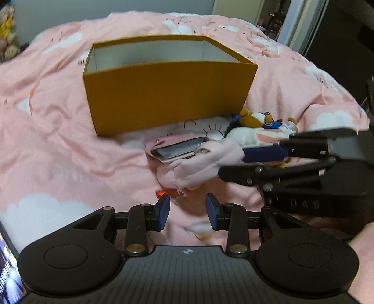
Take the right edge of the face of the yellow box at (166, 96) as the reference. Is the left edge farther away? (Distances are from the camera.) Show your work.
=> Normal (right, down, forward): x=0.38, y=0.74, z=-0.56
Result: No.
